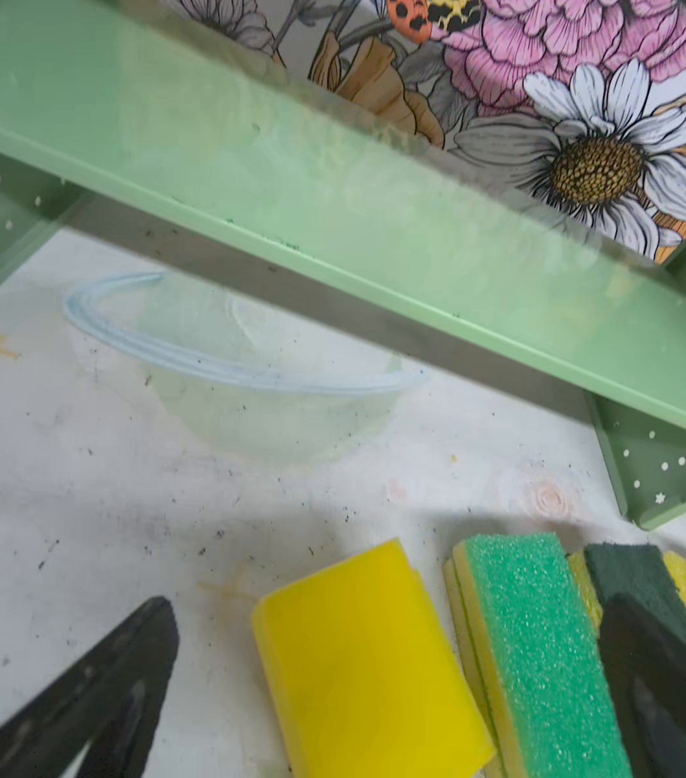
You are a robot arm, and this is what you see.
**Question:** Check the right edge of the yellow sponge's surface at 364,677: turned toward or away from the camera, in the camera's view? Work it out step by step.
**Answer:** Normal (right, down, forward): (0.32, -0.49, -0.81)
Result: Away.

